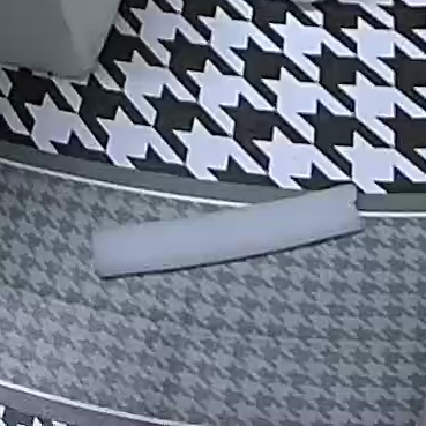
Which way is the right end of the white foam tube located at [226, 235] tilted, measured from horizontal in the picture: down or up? up
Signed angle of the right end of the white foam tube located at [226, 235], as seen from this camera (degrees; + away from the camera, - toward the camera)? 0
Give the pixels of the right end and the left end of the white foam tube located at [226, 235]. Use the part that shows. [359, 204] and [90, 254]
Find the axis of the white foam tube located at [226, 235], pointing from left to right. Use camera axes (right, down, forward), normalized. [0.98, -0.19, -0.01]
